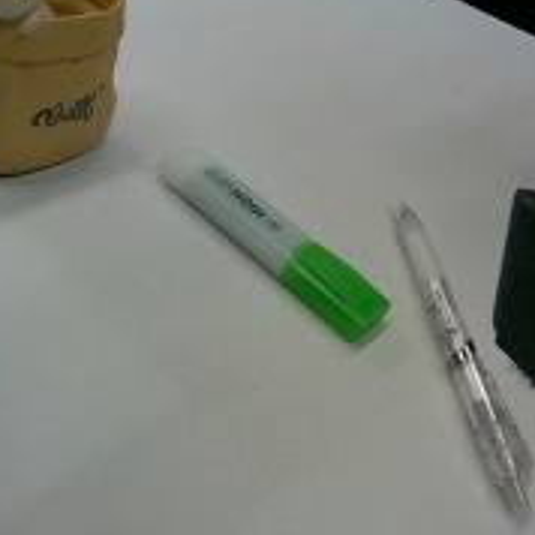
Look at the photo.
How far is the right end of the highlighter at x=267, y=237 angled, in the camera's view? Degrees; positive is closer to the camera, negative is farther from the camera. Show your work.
Ends: right x=375, y=326; left x=167, y=153
Axis, left to right (right, down, forward): [0.71, 0.62, -0.33]
Result: 22
